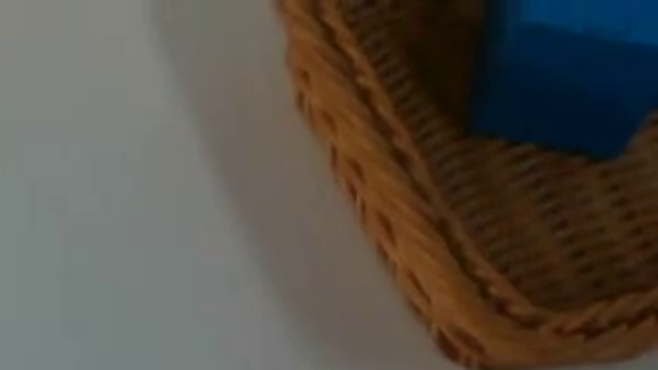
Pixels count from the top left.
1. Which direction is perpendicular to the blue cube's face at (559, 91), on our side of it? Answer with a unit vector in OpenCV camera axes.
x=-0.13, y=0.78, z=-0.61
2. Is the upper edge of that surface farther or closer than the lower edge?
closer
